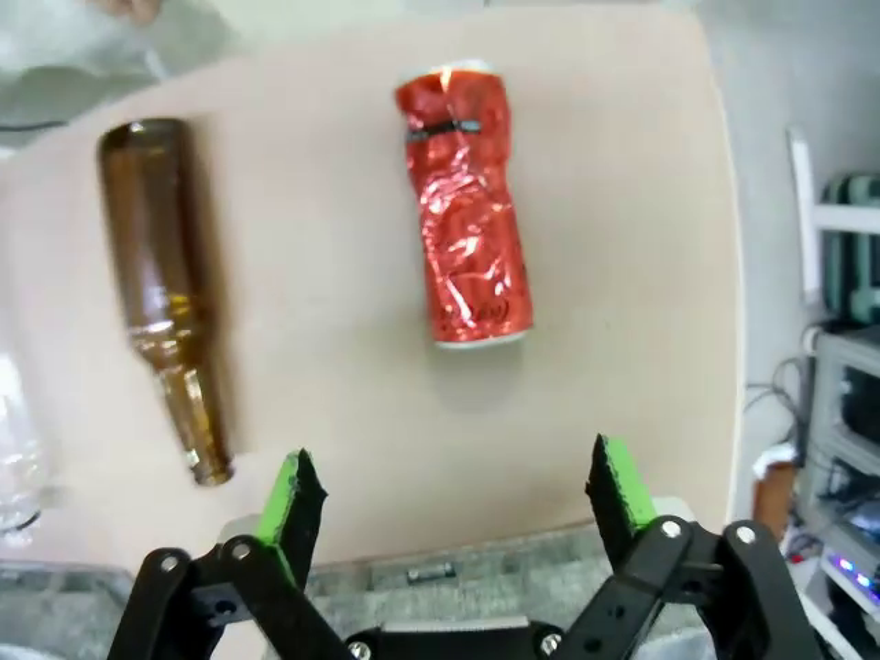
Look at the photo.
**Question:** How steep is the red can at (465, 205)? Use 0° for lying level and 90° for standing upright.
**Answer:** 1°

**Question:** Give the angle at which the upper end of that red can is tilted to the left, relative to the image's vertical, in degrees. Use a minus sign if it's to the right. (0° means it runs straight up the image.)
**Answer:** 8

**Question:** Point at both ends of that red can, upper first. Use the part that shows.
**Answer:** (445, 65) and (483, 345)

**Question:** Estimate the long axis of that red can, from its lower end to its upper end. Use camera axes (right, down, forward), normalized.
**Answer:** [-0.14, -0.97, -0.21]

